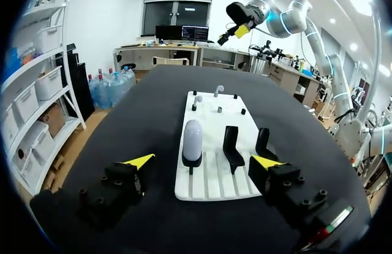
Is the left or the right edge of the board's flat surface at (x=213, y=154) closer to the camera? The left edge
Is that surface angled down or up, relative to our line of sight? Up
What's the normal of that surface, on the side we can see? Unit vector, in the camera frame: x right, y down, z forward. [0.07, -0.77, -0.64]
